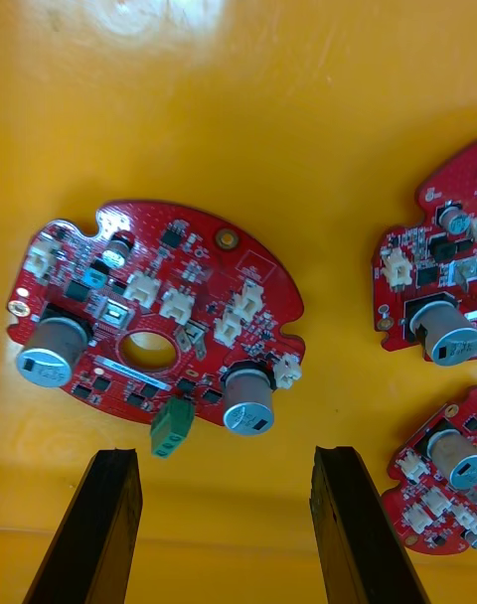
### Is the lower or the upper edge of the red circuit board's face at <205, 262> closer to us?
the upper edge

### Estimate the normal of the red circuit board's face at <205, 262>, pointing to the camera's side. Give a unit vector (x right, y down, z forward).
(0.01, 0.60, -0.80)

